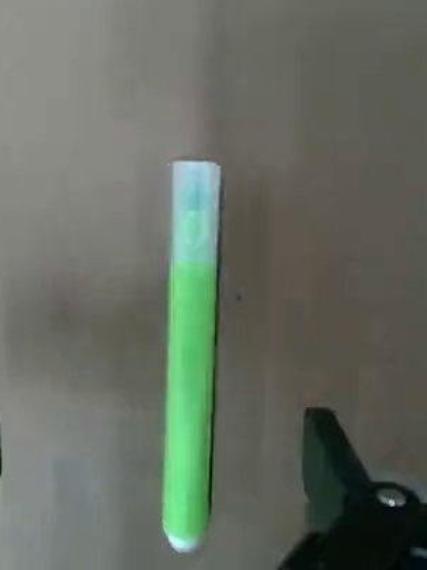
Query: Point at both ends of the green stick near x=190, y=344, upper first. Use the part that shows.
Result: x=199, y=161 and x=180, y=551
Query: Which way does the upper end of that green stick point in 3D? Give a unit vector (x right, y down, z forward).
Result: x=0.05, y=-0.98, z=-0.18
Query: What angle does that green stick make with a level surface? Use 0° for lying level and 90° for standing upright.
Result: 0 degrees
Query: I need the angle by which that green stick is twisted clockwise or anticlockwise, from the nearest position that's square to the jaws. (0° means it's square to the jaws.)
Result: Clockwise by 3 degrees
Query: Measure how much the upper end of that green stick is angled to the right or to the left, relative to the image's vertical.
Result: Right by 3 degrees
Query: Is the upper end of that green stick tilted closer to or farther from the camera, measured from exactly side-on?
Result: Closer
